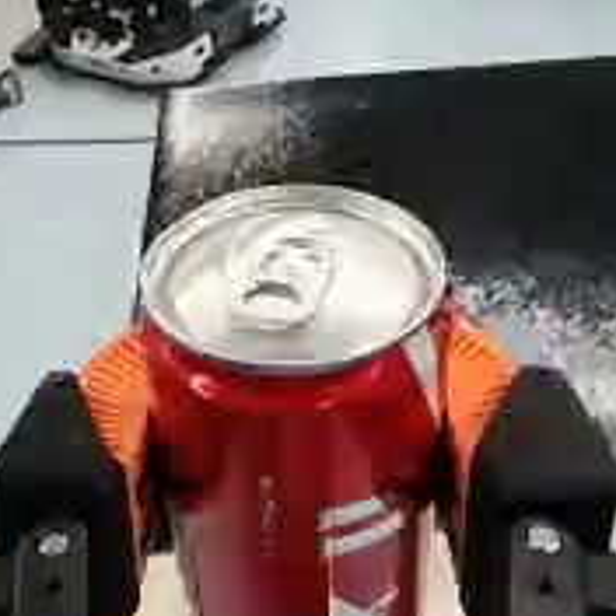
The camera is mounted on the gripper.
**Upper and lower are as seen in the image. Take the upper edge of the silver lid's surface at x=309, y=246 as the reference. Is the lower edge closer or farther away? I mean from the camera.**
closer

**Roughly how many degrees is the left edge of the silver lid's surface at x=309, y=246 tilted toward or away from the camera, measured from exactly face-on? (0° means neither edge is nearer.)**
toward the camera by 3 degrees

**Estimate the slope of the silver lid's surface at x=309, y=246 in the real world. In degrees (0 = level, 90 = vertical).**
4 degrees

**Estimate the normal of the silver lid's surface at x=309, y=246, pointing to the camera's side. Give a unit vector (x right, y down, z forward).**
(0.04, -0.71, -0.70)

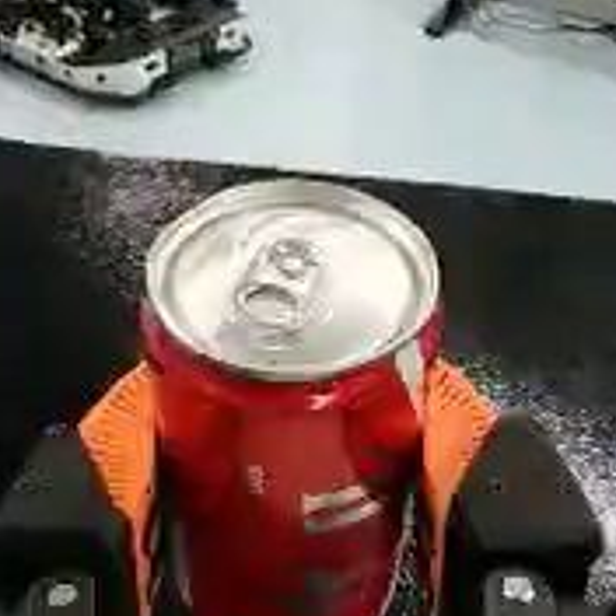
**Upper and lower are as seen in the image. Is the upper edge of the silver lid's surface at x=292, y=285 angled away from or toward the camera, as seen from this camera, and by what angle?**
away from the camera by 44 degrees

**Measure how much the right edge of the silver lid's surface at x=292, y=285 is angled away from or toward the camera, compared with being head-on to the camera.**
away from the camera by 3 degrees

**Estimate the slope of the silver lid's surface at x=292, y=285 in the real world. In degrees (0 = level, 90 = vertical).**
9 degrees

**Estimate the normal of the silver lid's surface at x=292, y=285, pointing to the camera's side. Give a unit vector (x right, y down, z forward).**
(0.05, -0.67, -0.74)

